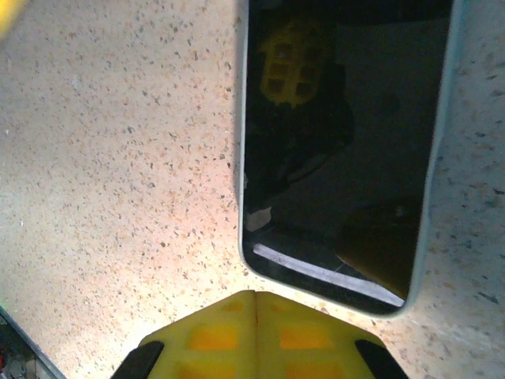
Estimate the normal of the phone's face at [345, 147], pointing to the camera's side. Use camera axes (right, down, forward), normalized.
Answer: (-0.59, 0.14, -0.80)
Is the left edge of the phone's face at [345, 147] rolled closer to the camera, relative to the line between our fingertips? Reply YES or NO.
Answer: NO
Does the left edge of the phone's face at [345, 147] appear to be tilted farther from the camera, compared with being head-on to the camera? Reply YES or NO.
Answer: YES
